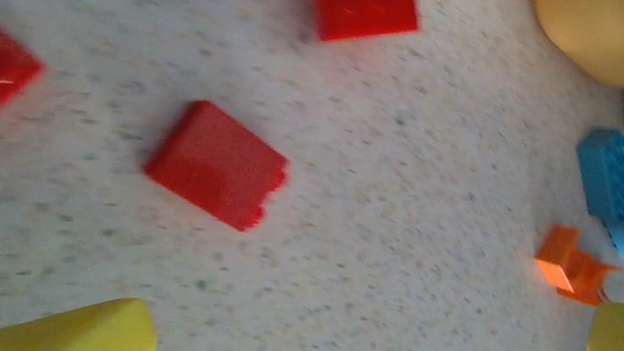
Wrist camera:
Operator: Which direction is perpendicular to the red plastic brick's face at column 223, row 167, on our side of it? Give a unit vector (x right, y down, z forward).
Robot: [0.50, 0.13, -0.85]
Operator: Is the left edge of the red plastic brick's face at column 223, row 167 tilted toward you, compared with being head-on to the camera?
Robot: yes
